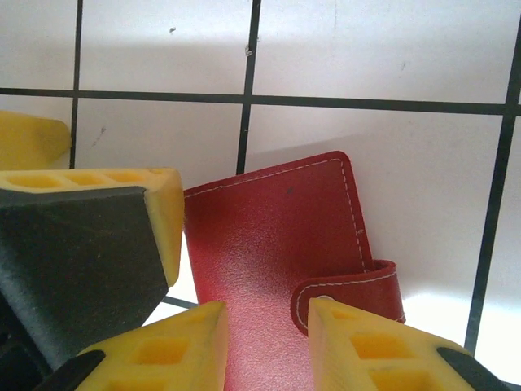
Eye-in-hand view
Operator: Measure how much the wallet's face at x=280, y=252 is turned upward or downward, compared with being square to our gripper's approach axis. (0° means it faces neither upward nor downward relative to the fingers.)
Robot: 23° up
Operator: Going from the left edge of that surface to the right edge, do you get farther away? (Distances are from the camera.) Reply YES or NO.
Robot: NO
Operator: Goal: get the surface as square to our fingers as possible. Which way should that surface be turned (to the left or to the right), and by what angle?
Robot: turn it 16° right
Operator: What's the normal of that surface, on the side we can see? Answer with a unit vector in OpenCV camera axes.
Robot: x=-0.27, y=0.05, z=-0.96
